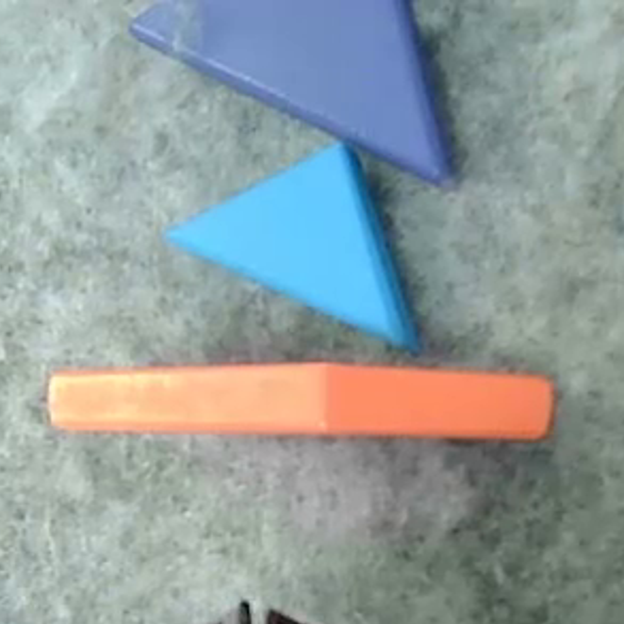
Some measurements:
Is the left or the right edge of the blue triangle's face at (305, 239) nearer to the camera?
The right edge.
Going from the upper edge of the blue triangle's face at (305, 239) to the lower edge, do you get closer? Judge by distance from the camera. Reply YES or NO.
YES
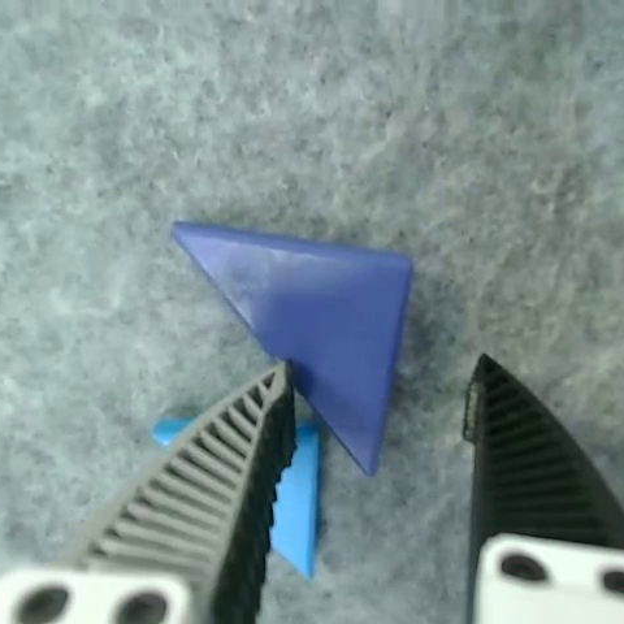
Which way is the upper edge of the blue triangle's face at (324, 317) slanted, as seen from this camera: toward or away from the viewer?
Toward the viewer.
